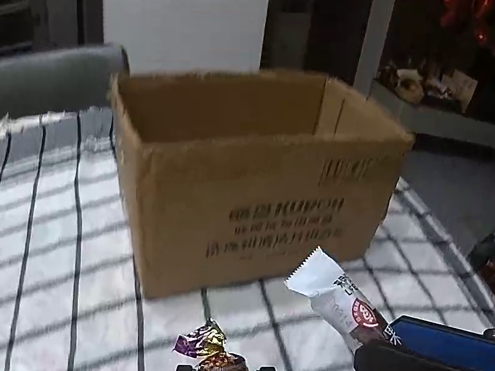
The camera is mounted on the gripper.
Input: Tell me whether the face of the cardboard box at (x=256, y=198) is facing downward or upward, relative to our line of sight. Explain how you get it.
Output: Normal (right, down, forward): (0.35, 0.58, -0.73)
Result: down
